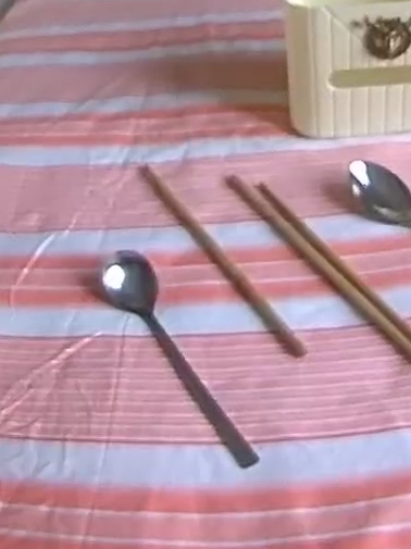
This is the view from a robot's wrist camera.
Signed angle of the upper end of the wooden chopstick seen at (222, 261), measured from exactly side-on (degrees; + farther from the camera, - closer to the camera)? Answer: 42
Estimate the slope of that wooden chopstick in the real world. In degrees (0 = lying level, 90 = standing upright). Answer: 0°
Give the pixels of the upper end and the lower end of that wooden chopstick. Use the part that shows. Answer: (142, 164) and (304, 355)
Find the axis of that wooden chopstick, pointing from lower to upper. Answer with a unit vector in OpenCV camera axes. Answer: (-0.47, -0.60, 0.65)
